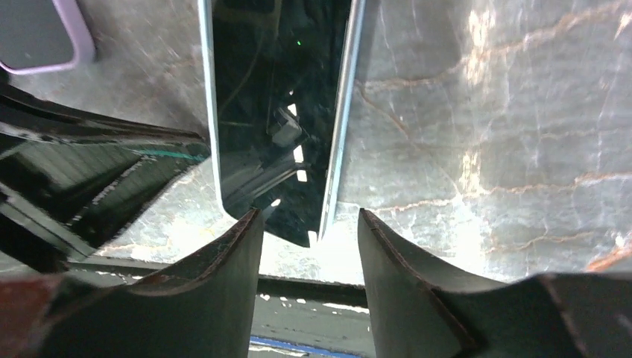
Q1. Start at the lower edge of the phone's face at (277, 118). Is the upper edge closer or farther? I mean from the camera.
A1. Closer.

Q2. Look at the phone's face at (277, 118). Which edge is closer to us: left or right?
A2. The right edge.

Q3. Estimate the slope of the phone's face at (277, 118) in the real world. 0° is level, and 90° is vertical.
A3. 2 degrees.

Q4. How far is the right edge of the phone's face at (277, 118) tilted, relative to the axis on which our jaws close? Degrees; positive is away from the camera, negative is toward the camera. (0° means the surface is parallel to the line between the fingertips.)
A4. -16

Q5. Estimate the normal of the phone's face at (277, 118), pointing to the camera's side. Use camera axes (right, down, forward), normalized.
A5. (-0.26, 0.47, -0.84)

